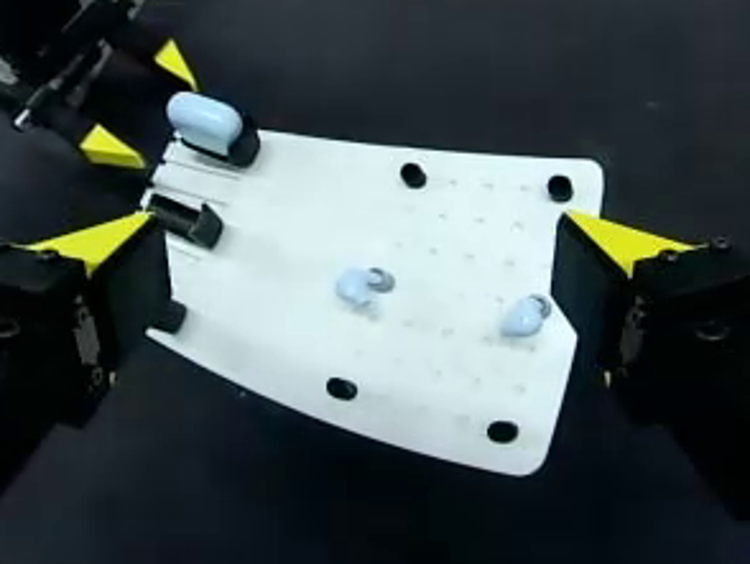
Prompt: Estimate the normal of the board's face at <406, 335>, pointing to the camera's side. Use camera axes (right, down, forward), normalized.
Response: x=-0.36, y=-0.27, z=-0.89

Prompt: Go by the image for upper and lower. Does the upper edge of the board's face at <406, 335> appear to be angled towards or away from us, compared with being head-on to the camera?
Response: Away from us

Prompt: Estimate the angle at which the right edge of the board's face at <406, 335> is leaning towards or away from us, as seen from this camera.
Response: Towards us by 19°

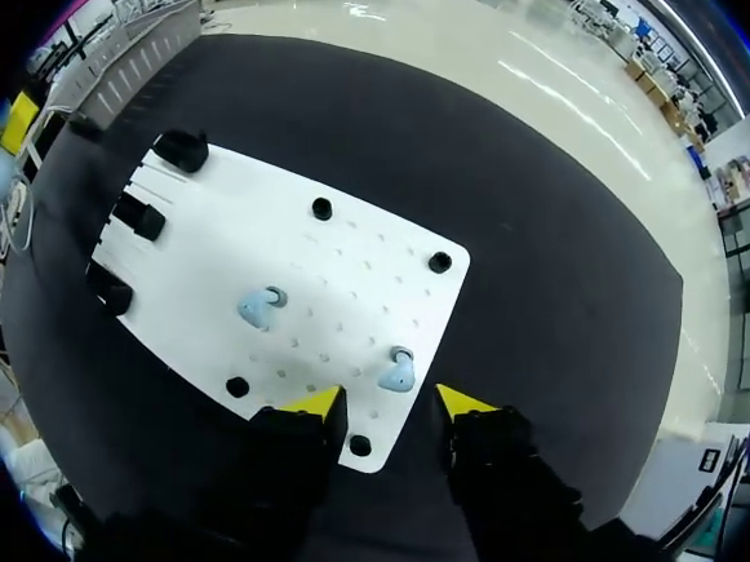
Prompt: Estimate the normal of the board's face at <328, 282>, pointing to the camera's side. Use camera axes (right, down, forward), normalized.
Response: x=0.09, y=-0.20, z=-0.98

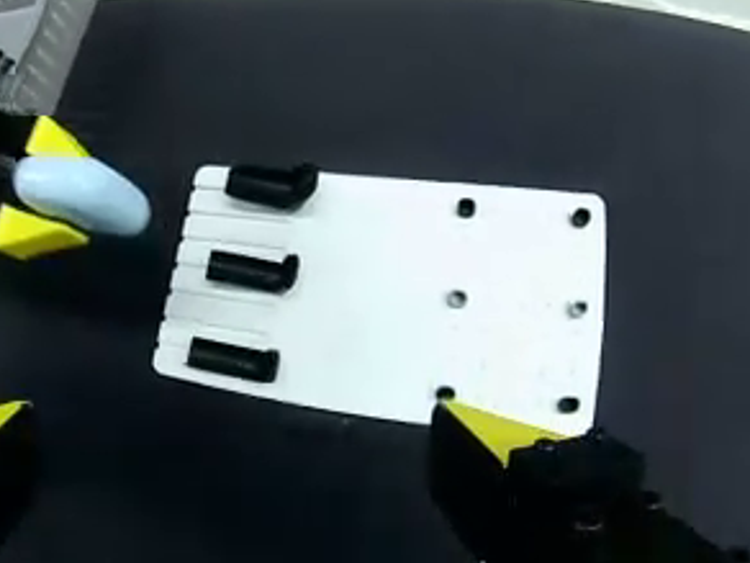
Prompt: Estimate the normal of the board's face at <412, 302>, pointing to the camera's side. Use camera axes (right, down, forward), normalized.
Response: x=-0.08, y=-0.22, z=-0.97

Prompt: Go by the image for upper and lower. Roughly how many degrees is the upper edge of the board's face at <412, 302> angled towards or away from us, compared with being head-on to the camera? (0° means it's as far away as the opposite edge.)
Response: Away from us by 11°

